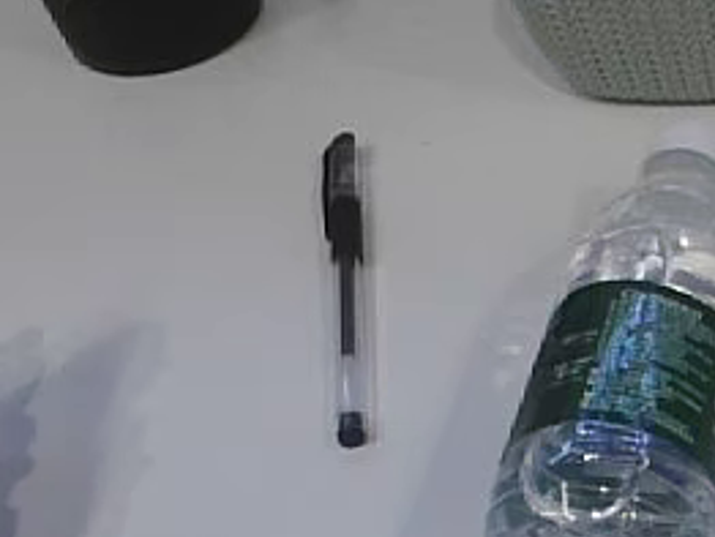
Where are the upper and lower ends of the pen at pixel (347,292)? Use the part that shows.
(339,131) and (354,448)
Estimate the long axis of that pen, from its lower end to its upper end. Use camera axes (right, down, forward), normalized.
[-0.02, -0.73, 0.69]
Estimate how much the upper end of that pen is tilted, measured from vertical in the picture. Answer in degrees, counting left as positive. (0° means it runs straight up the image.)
3
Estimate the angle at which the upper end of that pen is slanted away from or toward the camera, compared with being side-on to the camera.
43° away from the camera
